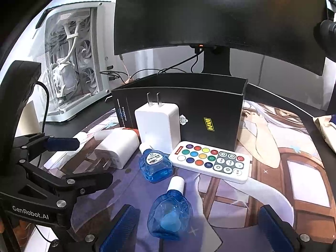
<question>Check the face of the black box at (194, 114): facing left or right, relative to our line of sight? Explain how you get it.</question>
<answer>Normal (right, down, forward): (-0.49, 0.44, -0.75)
Result: Left</answer>
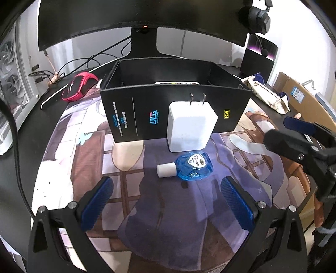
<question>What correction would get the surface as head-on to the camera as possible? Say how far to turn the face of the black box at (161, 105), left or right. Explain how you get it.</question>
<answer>Normal (right, down, forward): (0.20, 0.73, -0.66)
Result: Turn it left by 11°</answer>
